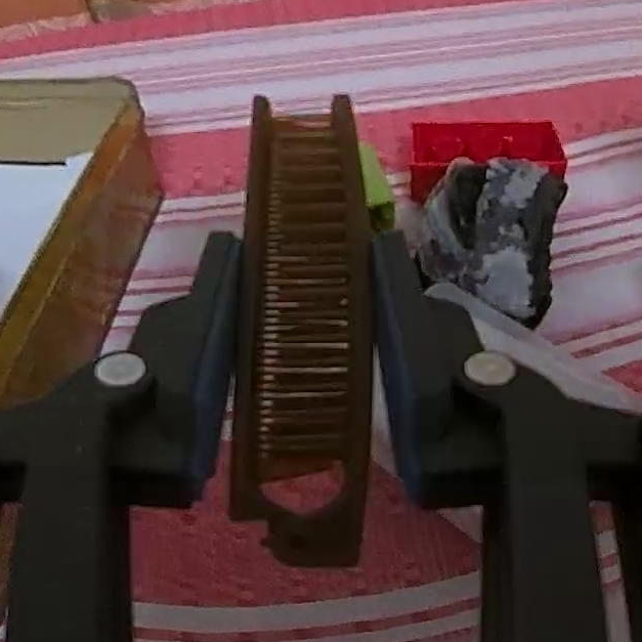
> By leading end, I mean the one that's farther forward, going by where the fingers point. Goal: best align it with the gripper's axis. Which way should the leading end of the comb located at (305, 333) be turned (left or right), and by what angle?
Turn it left by 1 degree.
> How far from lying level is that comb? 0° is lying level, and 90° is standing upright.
16 degrees.
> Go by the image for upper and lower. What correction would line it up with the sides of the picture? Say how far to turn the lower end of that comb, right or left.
Turn it right by 1 degree.
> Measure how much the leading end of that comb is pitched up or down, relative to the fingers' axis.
Up by 31 degrees.
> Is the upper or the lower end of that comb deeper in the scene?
The upper end.
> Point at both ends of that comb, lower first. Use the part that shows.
(302, 566) and (308, 96)
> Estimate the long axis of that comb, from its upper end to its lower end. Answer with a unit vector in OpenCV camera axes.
[0.00, 0.92, -0.38]
